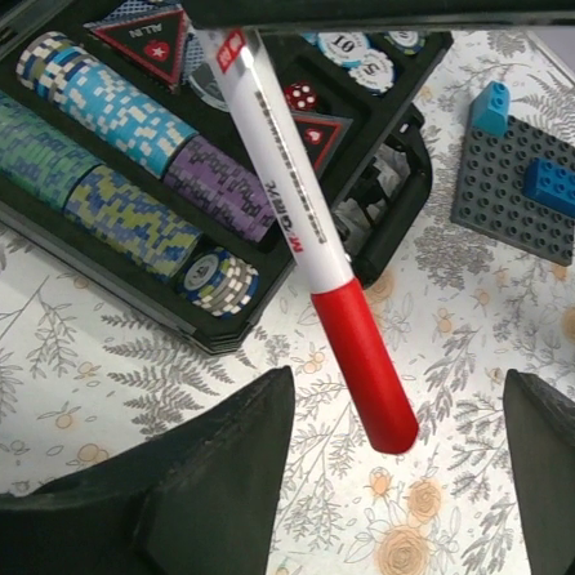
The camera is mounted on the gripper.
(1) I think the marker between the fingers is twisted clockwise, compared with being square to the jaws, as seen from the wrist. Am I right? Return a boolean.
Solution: false
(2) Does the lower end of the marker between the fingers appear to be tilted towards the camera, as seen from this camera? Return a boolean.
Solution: false
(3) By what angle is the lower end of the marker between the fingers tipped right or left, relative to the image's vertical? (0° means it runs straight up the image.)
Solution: right by 22°
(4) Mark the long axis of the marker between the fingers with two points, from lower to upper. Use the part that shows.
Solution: (402, 453) and (224, 21)
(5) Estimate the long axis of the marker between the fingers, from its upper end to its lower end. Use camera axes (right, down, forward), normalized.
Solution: [0.39, 0.90, 0.18]
